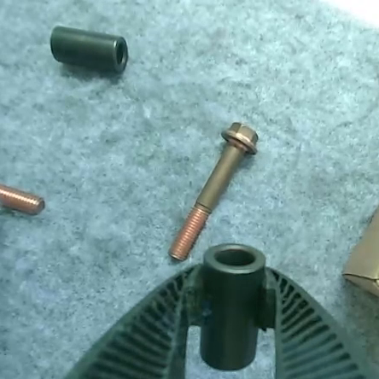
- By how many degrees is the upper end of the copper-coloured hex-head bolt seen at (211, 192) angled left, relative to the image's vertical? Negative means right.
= -29
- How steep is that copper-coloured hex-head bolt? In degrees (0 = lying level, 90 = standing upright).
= 4 degrees.
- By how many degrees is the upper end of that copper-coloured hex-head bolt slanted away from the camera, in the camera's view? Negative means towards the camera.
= 4
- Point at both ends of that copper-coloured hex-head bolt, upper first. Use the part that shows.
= (248, 126) and (174, 258)
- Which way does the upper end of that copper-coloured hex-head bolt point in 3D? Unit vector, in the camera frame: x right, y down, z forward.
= [0.49, -0.87, 0.04]
